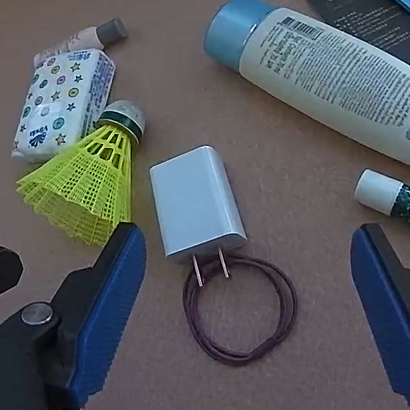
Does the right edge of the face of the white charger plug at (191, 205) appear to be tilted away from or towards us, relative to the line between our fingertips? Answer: towards
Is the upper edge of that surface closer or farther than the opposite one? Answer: farther
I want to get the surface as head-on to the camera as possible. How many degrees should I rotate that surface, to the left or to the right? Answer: turn it right by 25°
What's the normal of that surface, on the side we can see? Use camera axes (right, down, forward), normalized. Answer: [-0.37, -0.31, -0.88]
